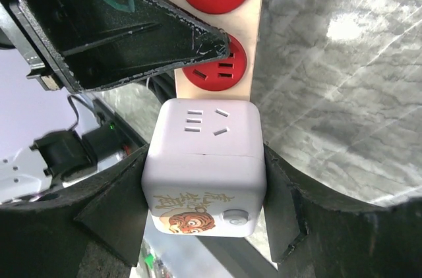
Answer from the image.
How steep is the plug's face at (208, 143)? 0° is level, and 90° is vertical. 83 degrees
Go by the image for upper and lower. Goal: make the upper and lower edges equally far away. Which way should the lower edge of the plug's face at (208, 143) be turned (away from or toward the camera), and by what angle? turn it away from the camera by 39 degrees
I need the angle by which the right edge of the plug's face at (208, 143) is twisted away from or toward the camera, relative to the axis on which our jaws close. away by 1 degree
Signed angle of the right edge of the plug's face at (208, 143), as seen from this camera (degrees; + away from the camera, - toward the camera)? -1
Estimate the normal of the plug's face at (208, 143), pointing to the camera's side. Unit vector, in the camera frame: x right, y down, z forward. x=0.00, y=-0.64, z=-0.77
